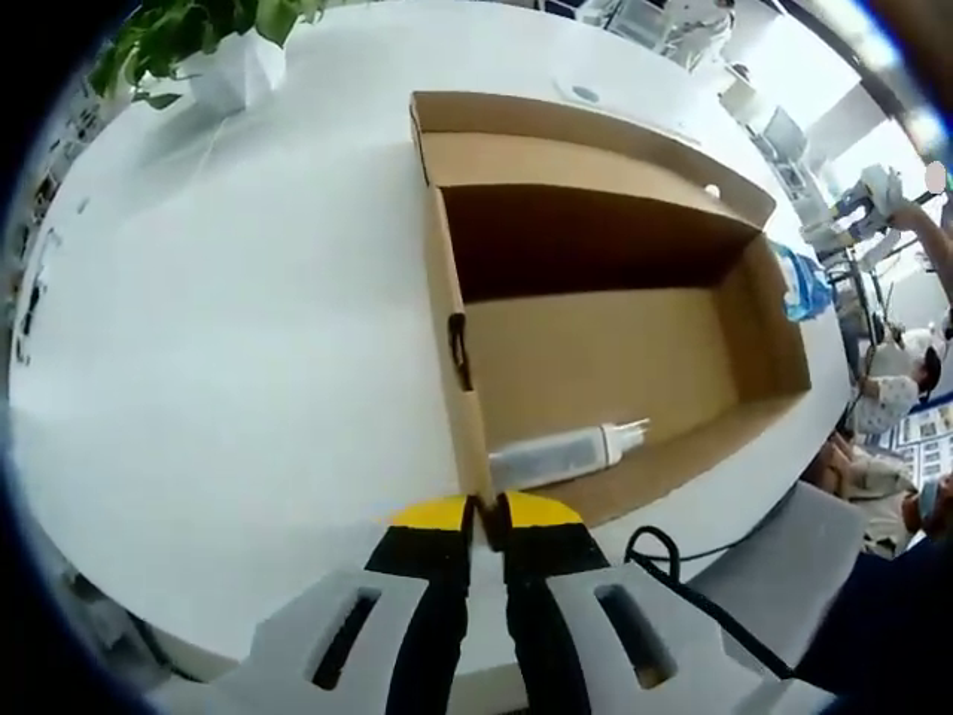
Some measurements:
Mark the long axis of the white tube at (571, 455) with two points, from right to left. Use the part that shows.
(649, 429) and (491, 474)
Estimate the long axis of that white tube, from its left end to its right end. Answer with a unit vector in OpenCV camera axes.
(0.96, -0.11, 0.24)
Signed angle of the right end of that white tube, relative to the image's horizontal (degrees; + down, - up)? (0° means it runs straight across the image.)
-16
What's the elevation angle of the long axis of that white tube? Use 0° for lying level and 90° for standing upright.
3°
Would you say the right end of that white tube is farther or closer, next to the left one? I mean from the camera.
Farther
